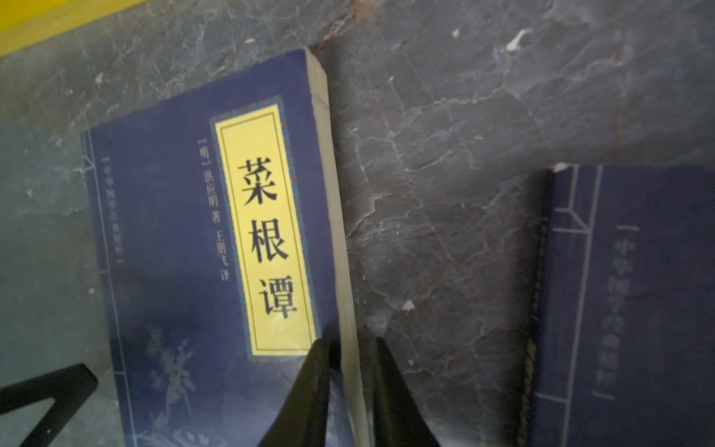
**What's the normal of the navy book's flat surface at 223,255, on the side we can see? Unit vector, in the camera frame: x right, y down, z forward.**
(-0.26, 0.10, -0.96)

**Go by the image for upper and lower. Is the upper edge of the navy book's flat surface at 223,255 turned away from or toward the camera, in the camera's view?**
toward

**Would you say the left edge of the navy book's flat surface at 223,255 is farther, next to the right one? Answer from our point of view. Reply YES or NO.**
YES

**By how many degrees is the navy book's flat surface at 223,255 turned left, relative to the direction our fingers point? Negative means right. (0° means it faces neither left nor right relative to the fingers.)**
18

